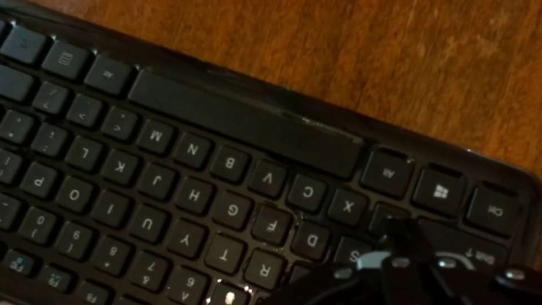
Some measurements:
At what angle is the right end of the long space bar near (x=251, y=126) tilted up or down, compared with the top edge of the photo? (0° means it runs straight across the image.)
down by 20°
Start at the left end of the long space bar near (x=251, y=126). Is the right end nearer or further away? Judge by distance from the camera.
nearer
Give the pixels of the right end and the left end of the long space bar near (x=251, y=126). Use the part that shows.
(x=355, y=165) and (x=132, y=83)
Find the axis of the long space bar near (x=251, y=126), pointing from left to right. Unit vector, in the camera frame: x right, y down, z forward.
x=0.90, y=0.33, z=-0.27
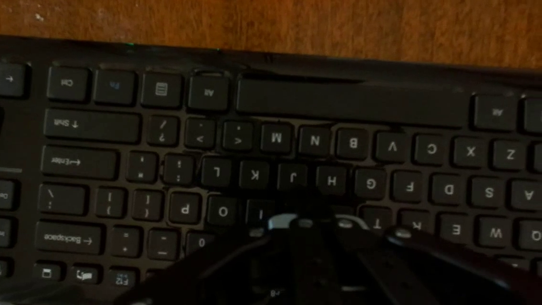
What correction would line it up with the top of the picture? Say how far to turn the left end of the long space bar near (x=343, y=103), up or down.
turn it down by 3°
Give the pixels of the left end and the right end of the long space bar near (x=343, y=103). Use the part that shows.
(x=237, y=97) and (x=470, y=109)
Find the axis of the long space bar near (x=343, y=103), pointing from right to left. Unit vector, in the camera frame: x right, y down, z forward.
x=-1.00, y=-0.06, z=-0.06
